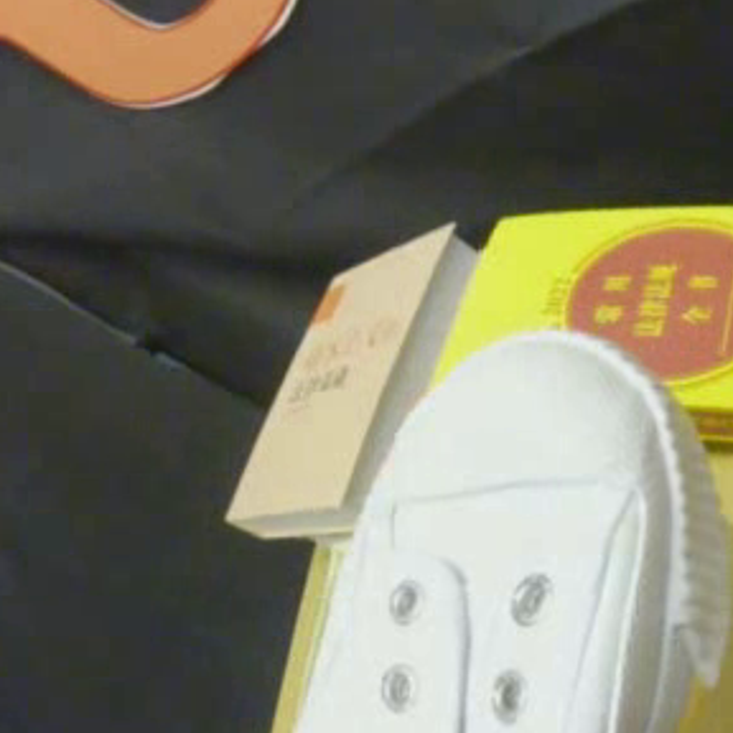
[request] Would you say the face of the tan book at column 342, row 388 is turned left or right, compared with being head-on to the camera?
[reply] Left.
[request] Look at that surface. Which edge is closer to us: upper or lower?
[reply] The lower edge.
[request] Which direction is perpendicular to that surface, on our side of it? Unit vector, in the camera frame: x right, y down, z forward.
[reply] x=-0.74, y=-0.51, z=-0.44
